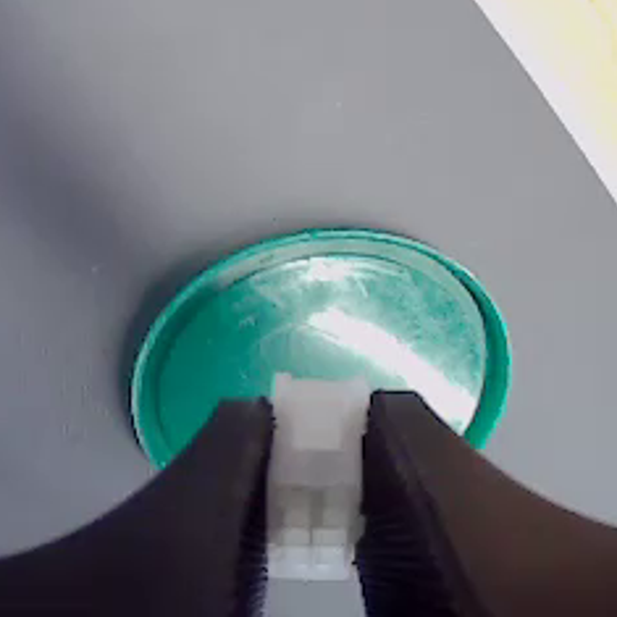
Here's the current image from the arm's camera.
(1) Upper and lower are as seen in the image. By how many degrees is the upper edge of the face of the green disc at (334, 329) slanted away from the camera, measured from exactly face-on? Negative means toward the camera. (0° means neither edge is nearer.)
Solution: -20
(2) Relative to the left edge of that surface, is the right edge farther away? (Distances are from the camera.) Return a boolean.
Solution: True
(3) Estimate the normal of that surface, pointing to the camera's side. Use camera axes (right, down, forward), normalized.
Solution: x=0.17, y=0.31, z=-0.93
